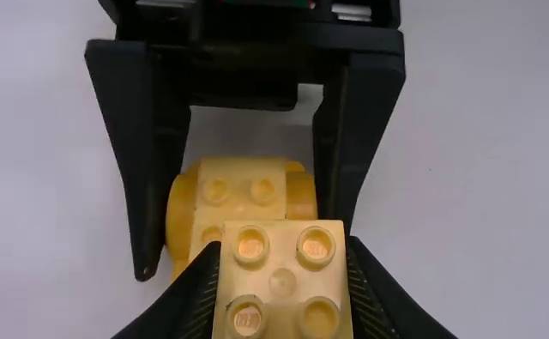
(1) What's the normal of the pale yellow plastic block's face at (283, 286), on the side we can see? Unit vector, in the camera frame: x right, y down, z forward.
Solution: x=-0.01, y=-0.41, z=-0.91
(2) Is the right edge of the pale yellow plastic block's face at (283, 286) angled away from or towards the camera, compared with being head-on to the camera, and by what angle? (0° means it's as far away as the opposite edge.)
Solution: 1 degree away
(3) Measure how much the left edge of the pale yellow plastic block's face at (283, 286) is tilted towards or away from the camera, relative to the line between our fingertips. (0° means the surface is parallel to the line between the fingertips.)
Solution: 1 degree towards
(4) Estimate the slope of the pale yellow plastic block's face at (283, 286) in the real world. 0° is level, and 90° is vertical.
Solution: 2 degrees
